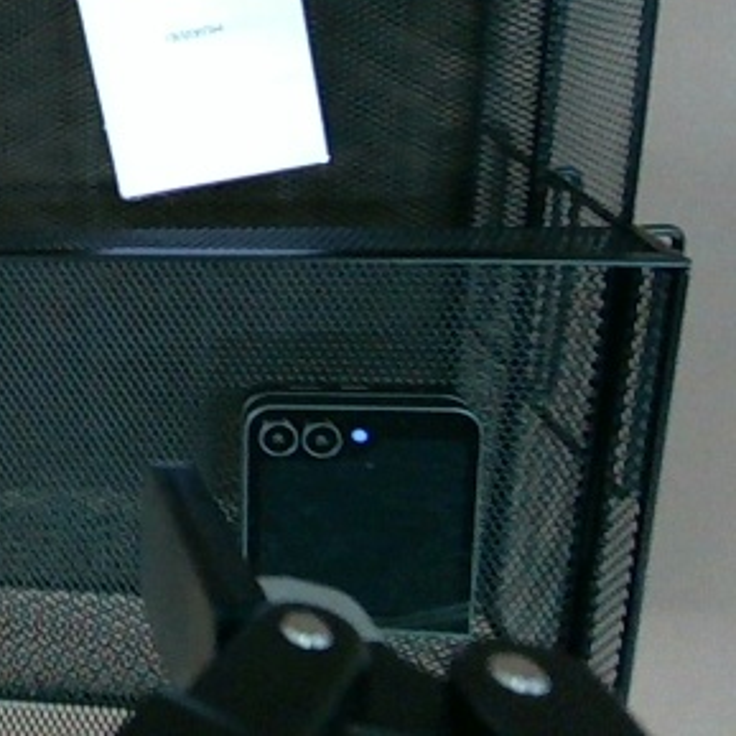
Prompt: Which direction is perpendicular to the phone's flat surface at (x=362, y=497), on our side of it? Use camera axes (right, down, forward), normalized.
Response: [0.20, 0.42, -0.89]

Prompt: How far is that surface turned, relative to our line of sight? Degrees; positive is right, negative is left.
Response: 12

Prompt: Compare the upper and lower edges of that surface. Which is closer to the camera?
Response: Upper.

